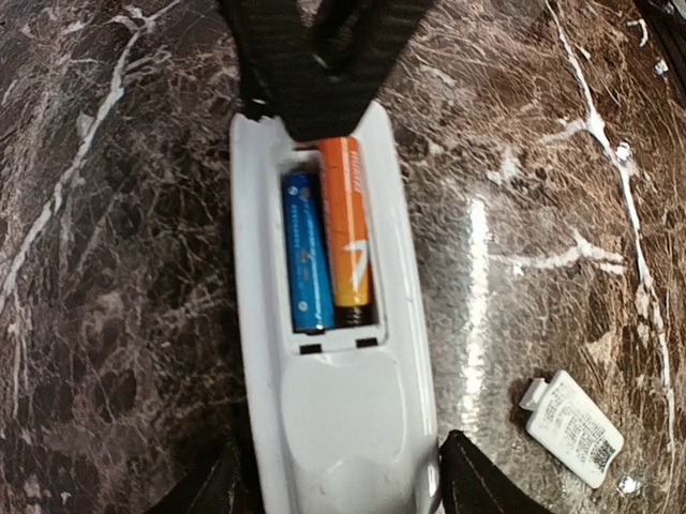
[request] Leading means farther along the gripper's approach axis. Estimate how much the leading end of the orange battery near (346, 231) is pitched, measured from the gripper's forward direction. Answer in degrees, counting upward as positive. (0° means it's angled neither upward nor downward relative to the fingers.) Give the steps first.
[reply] Ends: upper (337, 138); lower (355, 324)
Axis, lower to upper (right, down, forward): [-0.09, -1.00, 0.03]
Fingers: [-0.02, -0.40, 0.92]
Result: 65
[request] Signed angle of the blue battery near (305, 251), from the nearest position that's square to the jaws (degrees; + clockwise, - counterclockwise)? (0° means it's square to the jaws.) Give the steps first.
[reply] Ends: upper (296, 172); lower (316, 330)
Axis, lower to upper (right, down, forward): [-0.14, -0.96, 0.22]
Fingers: [-0.02, -0.40, 0.92]
Result: -9
